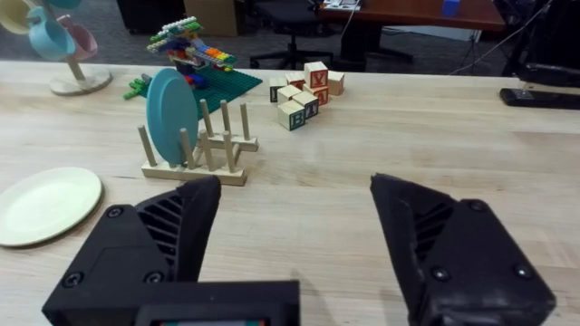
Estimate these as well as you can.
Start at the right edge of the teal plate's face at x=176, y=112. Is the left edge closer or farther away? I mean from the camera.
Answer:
closer
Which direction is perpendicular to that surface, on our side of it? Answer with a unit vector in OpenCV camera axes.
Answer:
x=0.98, y=-0.04, z=-0.19
